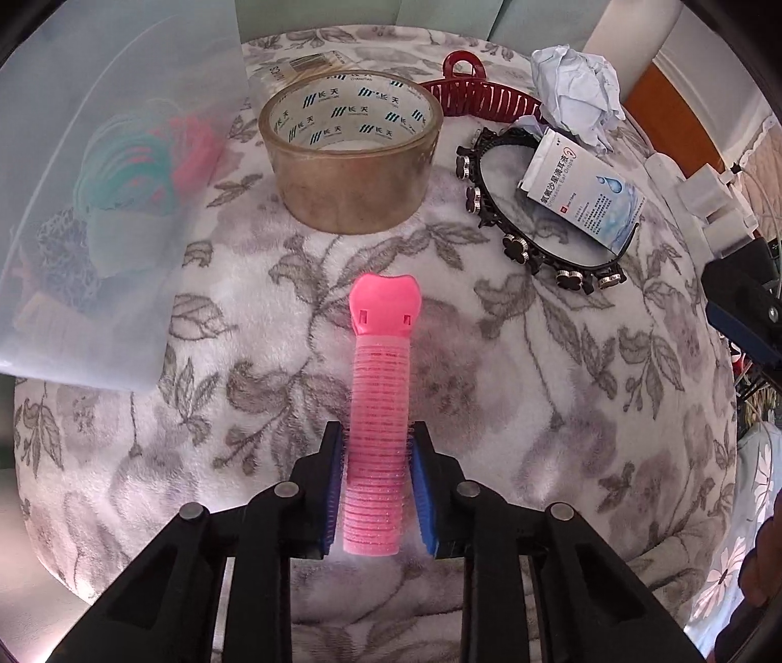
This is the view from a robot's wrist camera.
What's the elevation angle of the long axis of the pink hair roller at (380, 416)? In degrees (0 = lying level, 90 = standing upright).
5°
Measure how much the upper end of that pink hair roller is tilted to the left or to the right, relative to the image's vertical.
Right by 4°
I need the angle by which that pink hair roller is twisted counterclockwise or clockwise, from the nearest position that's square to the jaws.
CW by 4°
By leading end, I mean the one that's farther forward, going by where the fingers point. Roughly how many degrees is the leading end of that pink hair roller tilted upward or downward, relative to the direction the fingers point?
Up by 66°
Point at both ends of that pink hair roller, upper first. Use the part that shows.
(388, 274) and (371, 556)
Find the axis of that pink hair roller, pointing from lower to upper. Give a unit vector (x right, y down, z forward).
(0.05, -0.98, 0.21)
